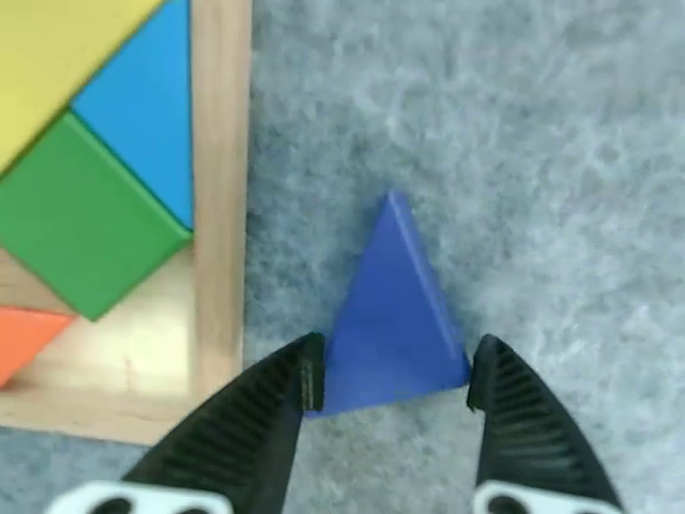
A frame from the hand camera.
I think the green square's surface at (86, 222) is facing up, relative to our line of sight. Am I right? no
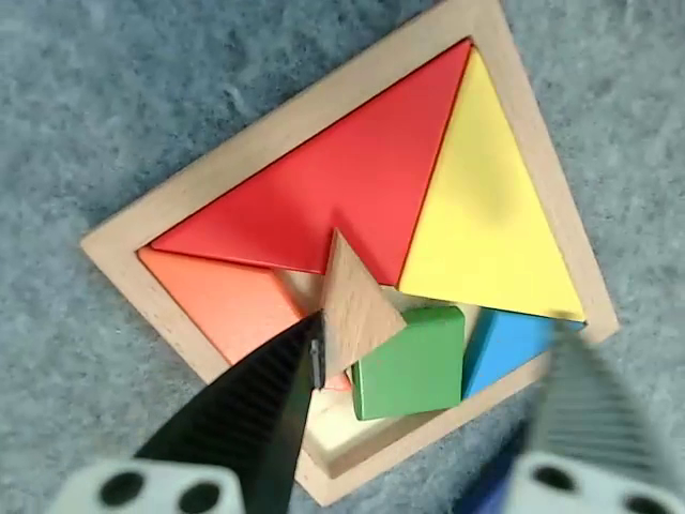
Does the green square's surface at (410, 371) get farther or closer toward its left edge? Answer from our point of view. closer
